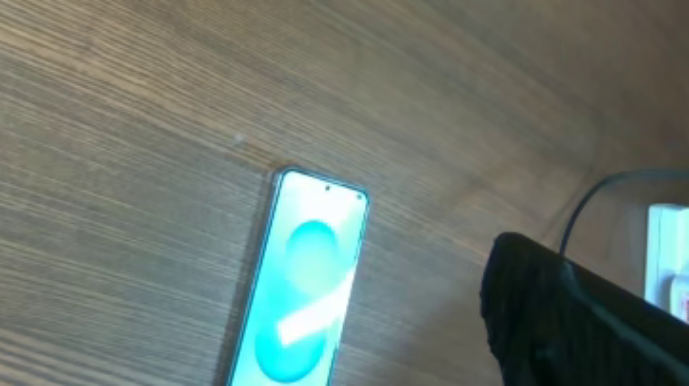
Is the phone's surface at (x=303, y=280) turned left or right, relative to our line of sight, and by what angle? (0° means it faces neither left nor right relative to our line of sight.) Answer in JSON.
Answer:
{"direction": "right", "degrees": 35}
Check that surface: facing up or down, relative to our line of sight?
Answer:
down
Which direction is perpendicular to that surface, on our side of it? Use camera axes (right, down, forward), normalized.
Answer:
x=0.60, y=0.14, z=-0.79
